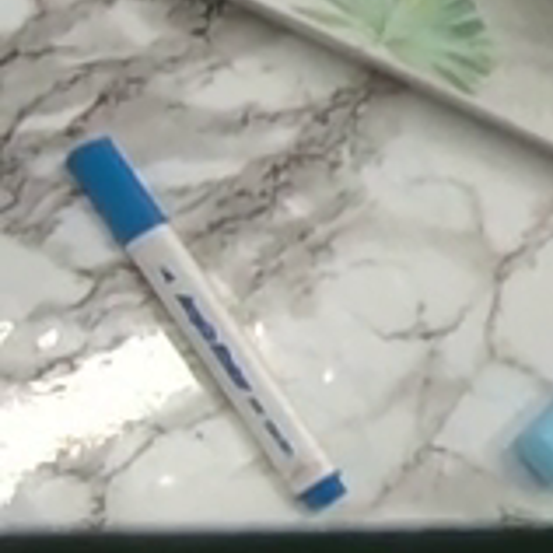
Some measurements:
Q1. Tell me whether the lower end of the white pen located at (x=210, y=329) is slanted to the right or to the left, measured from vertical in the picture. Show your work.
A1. Ends: lower (x=331, y=505); upper (x=83, y=145)
Result: right

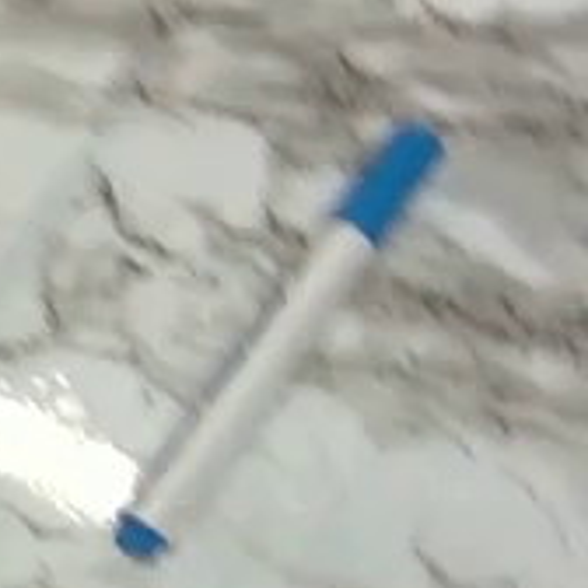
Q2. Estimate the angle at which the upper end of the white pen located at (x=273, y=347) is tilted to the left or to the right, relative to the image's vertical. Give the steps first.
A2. Ends: upper (x=435, y=128); lower (x=122, y=550)
Result: right by 37°

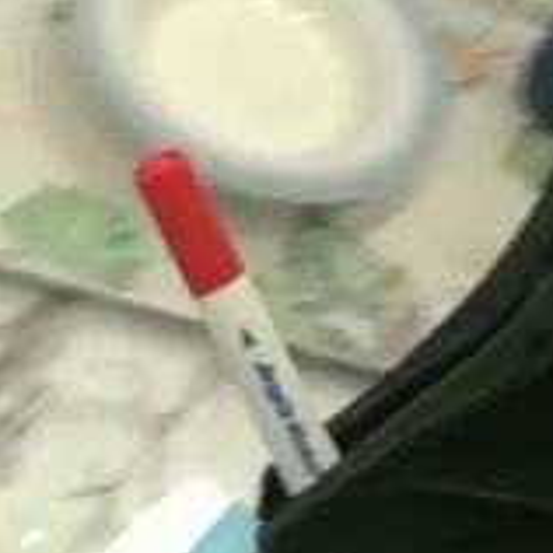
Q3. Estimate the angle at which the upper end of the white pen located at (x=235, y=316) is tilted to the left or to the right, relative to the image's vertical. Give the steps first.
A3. Ends: upper (x=154, y=156); lower (x=318, y=480)
Result: left by 27°

